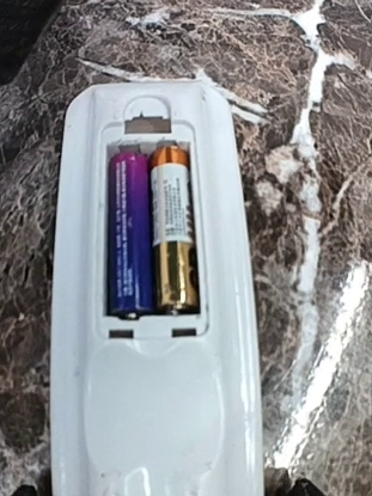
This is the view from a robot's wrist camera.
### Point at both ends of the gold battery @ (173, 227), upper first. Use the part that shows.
(167, 142) and (178, 313)

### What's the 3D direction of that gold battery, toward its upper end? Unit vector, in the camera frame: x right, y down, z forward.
[-0.06, -0.93, 0.35]

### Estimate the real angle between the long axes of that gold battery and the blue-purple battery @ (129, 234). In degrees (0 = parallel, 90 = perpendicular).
1 degree

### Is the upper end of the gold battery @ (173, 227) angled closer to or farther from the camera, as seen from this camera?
farther from the camera

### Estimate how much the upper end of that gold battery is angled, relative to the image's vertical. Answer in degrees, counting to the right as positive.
-4

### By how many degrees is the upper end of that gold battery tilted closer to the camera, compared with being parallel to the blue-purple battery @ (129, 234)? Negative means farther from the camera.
0

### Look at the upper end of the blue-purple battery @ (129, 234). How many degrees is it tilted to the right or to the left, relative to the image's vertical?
0 degrees

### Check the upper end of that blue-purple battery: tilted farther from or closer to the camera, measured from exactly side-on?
farther from the camera

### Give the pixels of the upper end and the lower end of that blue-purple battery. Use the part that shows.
(129, 151) and (129, 318)

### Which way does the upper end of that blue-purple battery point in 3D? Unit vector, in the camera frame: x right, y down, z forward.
[-0.05, -0.93, 0.36]

